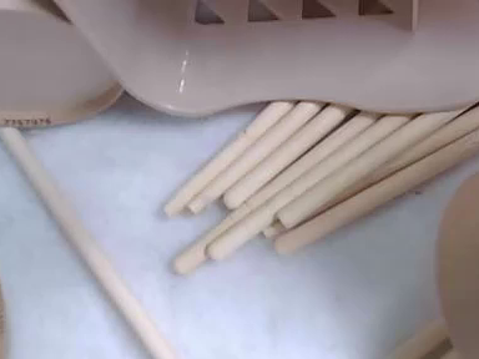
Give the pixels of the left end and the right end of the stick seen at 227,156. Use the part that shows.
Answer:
165,212 and 289,98
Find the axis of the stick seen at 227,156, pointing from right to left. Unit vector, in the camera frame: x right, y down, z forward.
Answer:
[-0.74, 0.67, -0.04]
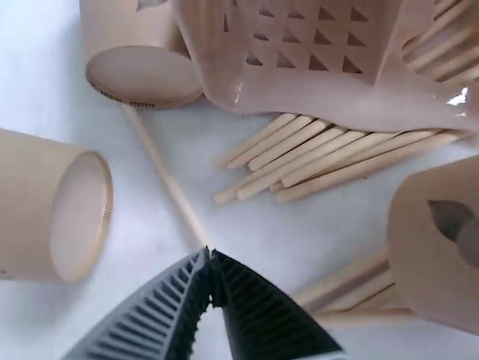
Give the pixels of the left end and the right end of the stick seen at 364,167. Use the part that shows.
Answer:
278,199 and 468,128
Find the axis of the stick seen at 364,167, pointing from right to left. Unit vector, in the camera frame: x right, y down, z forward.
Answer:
[-0.94, 0.35, -0.05]
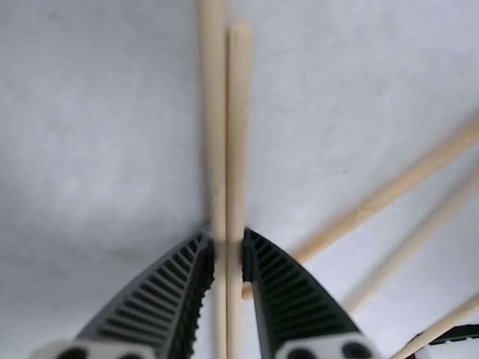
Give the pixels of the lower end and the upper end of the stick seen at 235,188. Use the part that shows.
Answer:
232,358 and 239,22
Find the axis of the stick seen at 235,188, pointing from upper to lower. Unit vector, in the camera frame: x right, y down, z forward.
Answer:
[-0.02, 0.87, 0.49]
